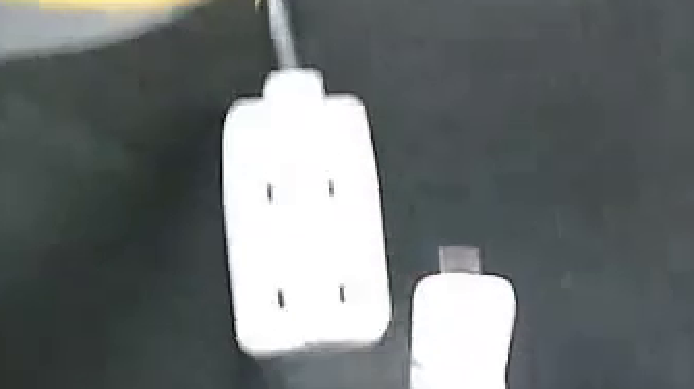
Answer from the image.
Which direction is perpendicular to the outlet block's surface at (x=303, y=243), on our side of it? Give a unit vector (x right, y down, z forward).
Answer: x=-0.02, y=-0.22, z=-0.98
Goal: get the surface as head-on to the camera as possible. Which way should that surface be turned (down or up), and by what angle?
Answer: turn it down by 10°
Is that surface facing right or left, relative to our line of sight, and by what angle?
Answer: left by 4°
